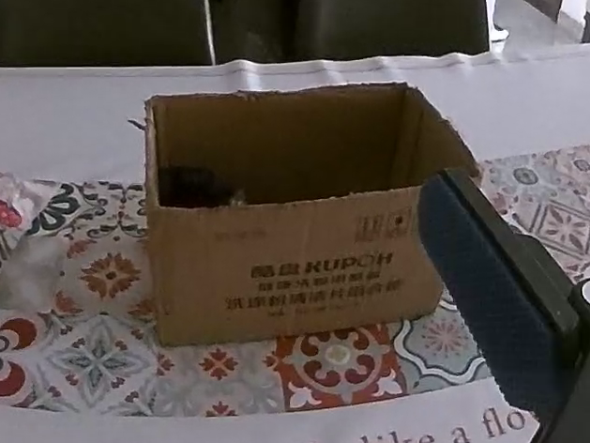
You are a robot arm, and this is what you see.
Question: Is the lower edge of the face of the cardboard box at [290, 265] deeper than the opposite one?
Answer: yes

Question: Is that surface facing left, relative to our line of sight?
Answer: no

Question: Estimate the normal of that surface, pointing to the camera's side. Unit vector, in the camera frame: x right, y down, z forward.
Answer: [0.19, 0.67, -0.72]

